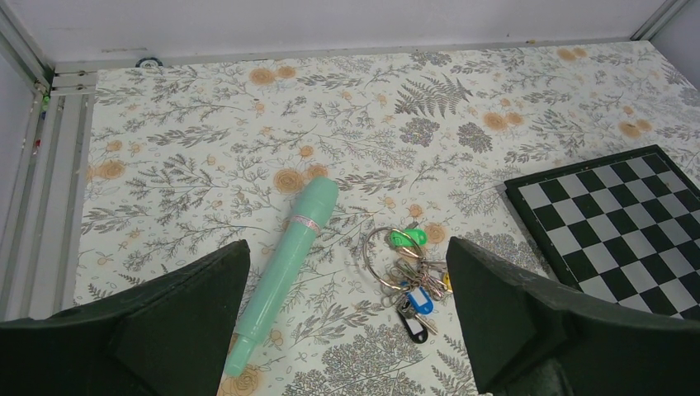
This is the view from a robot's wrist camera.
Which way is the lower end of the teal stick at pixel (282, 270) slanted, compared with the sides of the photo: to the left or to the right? Left
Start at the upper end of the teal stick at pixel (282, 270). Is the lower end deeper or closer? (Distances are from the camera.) Closer
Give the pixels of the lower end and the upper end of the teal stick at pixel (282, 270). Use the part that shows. (230, 375) and (327, 178)
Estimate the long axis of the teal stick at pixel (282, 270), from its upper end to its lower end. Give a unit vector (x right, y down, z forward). x=-0.37, y=0.82, z=-0.44
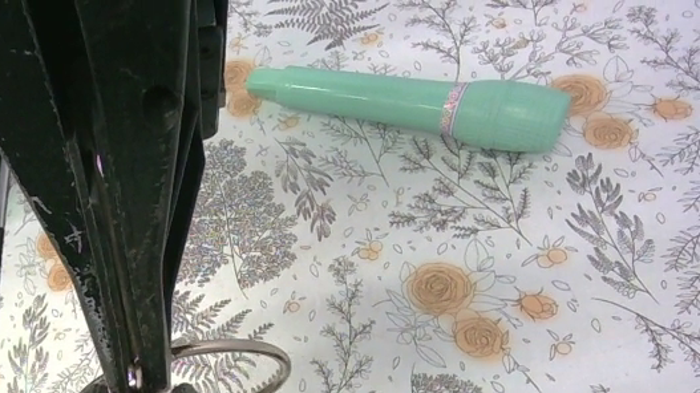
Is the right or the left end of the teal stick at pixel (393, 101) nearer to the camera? Right
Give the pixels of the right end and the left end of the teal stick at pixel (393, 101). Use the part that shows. (564, 126) and (246, 80)
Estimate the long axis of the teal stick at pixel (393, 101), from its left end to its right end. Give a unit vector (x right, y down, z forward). x=0.90, y=0.26, z=-0.36
